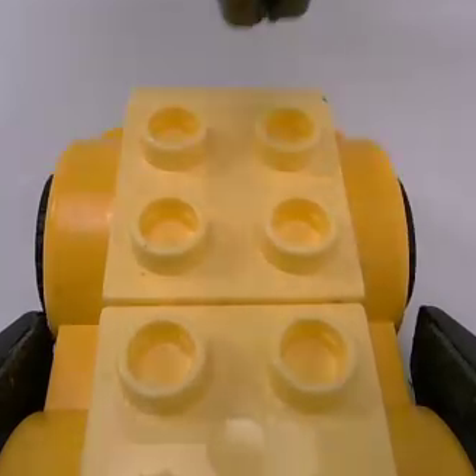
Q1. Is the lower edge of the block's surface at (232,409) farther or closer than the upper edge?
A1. Closer.

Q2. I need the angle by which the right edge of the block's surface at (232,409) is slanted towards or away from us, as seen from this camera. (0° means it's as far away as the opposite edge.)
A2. 0 deg.

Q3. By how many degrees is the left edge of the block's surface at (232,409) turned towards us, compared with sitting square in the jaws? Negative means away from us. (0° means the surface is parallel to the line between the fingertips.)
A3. 1

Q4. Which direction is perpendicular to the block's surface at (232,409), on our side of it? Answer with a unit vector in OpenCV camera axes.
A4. (0.01, -0.56, -0.83)

